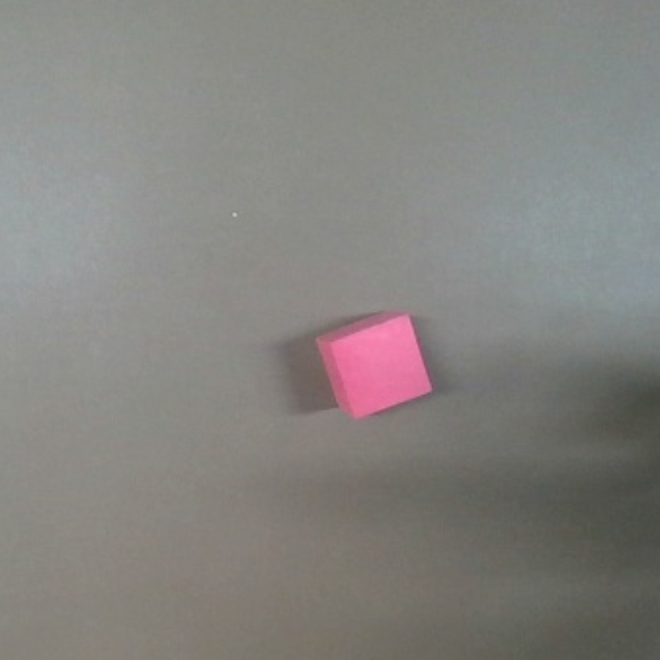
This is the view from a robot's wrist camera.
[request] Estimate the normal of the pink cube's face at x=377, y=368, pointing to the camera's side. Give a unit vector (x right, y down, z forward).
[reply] (0.15, 0.05, -0.99)
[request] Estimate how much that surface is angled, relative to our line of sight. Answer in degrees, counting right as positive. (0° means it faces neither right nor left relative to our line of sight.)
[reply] 12
